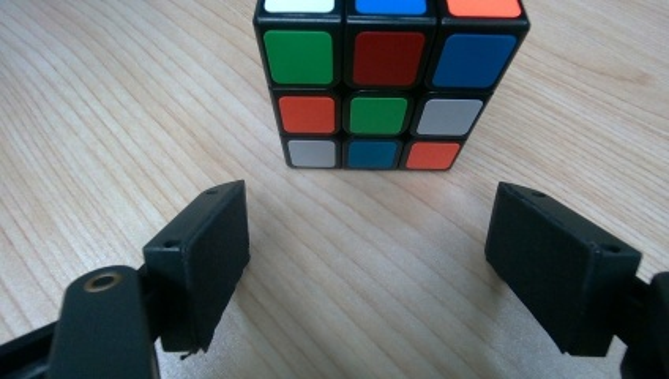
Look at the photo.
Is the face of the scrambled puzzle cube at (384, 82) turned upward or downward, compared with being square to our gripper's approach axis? down
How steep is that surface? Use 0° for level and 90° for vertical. 89 degrees
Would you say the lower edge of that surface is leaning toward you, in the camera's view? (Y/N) N
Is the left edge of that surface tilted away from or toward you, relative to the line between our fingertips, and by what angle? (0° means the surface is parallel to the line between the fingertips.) away by 1 degree
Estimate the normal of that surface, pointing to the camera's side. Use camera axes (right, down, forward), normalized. (-0.02, 0.87, -0.49)
